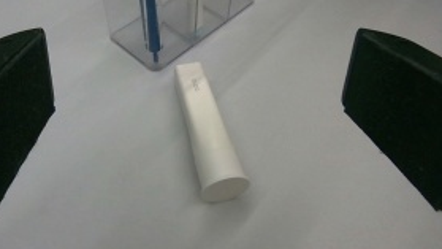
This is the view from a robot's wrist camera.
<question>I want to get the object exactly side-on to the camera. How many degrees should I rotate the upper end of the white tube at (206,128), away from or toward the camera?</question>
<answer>turn it toward the camera by 36 degrees</answer>
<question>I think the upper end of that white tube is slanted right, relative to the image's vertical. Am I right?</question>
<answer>no</answer>
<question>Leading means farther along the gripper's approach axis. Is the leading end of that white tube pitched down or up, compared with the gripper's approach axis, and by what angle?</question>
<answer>up by 25 degrees</answer>
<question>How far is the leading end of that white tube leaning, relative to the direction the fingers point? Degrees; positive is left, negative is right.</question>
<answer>12</answer>
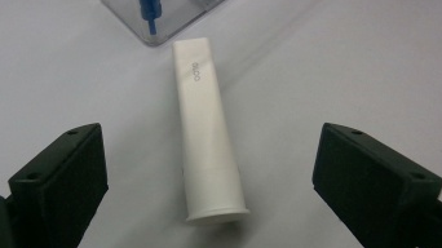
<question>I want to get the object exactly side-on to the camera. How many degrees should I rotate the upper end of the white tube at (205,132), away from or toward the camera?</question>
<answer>turn it toward the camera by 30 degrees</answer>
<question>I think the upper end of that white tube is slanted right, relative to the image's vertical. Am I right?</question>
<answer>no</answer>
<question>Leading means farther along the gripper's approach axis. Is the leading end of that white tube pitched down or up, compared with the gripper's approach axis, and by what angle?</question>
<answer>up by 49 degrees</answer>
